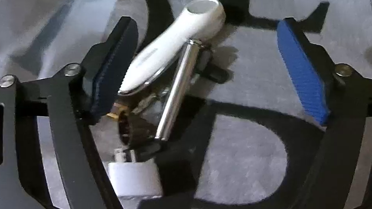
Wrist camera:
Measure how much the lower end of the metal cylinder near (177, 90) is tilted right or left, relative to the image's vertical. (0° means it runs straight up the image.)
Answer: 19° left
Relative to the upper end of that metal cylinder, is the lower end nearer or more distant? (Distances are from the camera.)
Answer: nearer
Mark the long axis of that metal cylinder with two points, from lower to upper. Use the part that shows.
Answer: (160, 140) and (195, 39)
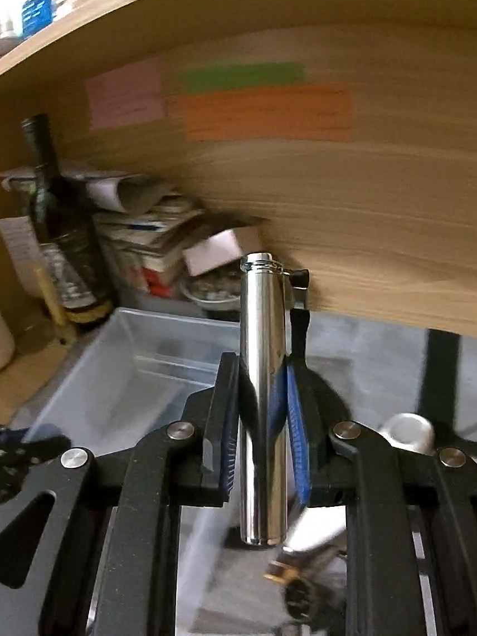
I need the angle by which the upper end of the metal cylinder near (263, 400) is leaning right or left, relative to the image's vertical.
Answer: 1° left
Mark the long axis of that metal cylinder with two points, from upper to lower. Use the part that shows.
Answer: (261, 253) and (264, 546)
